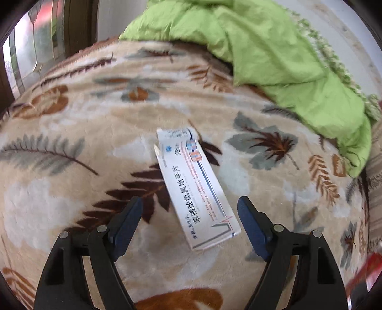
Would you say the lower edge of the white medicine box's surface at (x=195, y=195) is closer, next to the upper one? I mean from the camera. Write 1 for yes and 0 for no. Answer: 1
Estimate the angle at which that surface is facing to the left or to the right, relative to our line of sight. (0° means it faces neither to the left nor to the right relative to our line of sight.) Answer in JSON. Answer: {"direction": "right", "degrees": 17}
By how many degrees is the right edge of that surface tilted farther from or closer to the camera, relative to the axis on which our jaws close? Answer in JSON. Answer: {"direction": "farther", "degrees": 13}
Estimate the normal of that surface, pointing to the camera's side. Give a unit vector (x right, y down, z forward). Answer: [0.25, -0.52, -0.81]
